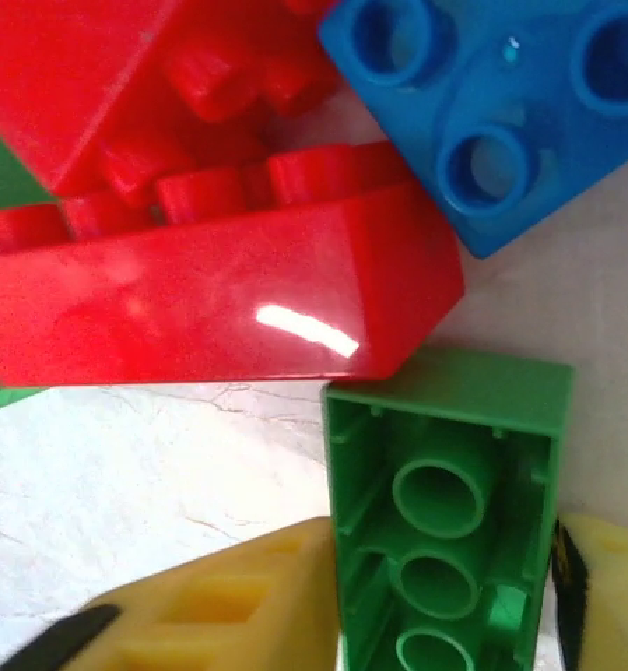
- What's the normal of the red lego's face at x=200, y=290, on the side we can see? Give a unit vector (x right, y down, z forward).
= (-0.49, 0.34, -0.80)
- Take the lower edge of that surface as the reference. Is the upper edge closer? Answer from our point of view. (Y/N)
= Y
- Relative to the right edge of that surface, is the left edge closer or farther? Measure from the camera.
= Farther
